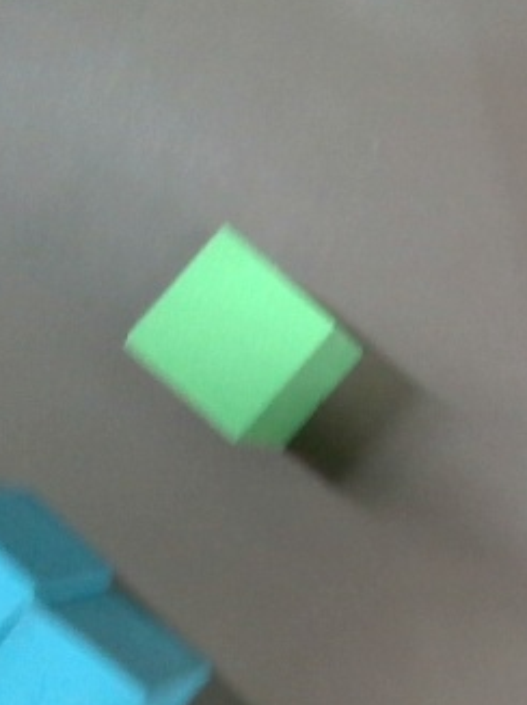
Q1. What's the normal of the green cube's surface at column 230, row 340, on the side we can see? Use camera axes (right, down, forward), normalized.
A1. (-0.34, -0.14, -0.93)

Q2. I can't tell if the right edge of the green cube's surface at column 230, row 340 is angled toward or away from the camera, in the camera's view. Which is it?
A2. Toward

